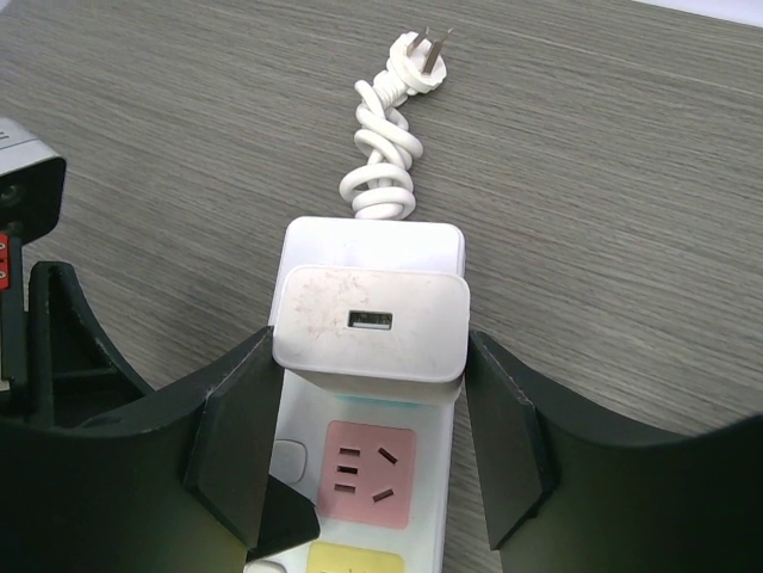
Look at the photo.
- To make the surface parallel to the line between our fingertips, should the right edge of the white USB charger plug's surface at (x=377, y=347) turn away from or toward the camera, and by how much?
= Turn it 8° away from the camera.
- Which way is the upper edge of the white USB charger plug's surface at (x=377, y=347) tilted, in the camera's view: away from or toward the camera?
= Away.
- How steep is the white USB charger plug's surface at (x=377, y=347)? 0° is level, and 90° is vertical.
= 1°.
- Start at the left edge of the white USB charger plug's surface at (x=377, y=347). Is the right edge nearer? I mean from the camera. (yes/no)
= Yes.
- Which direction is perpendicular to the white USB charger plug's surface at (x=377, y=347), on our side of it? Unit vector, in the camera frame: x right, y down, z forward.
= (-0.13, -0.31, -0.94)
